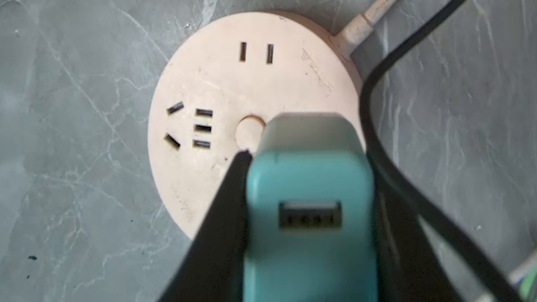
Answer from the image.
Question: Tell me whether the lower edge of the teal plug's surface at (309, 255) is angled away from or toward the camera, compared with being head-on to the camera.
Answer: Away

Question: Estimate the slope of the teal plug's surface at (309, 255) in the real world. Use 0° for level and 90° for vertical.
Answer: 11 deg

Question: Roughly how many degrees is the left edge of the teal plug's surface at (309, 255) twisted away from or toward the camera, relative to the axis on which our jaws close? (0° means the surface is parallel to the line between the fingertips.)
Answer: Away by 1 deg

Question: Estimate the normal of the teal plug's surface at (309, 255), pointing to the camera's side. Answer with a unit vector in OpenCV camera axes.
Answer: [-0.11, 0.25, -0.96]

